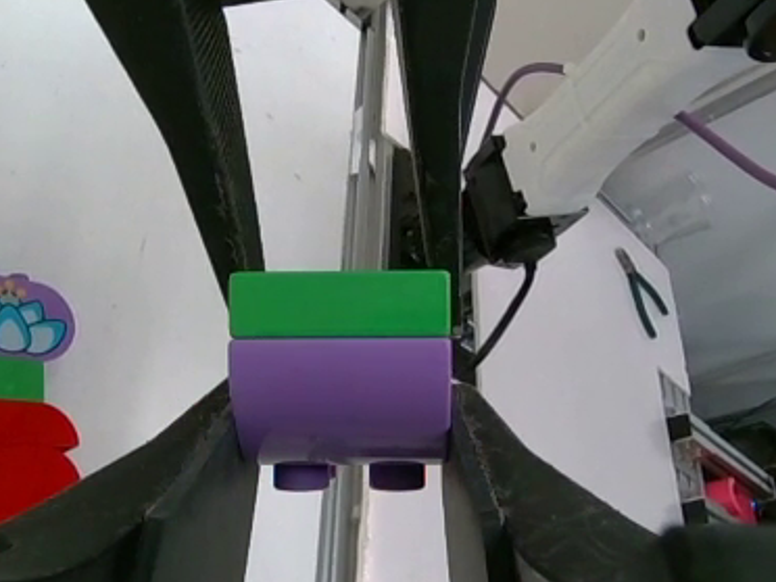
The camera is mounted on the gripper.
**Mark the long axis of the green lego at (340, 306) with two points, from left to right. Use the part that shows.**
(230, 306) and (449, 305)

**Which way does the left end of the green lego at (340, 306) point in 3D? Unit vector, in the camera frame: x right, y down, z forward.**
(-1.00, 0.01, 0.01)

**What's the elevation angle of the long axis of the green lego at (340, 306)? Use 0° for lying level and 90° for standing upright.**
48°

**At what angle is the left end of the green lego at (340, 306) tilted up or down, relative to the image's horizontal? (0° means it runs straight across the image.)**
0°

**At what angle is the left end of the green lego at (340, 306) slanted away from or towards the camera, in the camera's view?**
away by 4°

